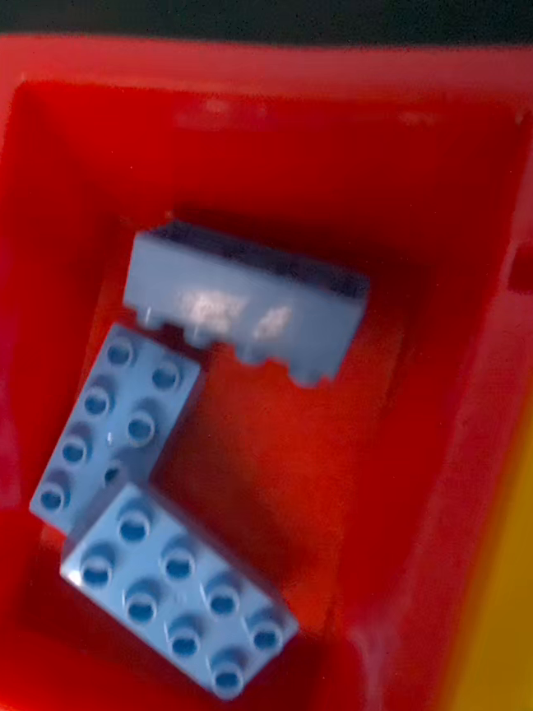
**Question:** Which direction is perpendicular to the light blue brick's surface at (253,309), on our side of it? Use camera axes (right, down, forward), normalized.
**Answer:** x=-0.10, y=0.12, z=-0.99

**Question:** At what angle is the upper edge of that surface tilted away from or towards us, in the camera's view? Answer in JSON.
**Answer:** {"direction": "towards", "degrees": 3}

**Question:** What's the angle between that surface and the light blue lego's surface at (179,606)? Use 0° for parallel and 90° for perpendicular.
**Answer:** 19°.

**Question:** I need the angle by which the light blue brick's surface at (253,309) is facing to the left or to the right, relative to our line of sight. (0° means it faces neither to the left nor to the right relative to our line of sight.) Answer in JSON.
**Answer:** {"direction": "left", "degrees": 7}

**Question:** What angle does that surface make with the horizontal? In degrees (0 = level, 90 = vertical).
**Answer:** 17°.

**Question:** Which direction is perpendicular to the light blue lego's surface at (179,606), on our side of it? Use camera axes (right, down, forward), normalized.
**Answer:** x=0.21, y=0.00, z=-0.98

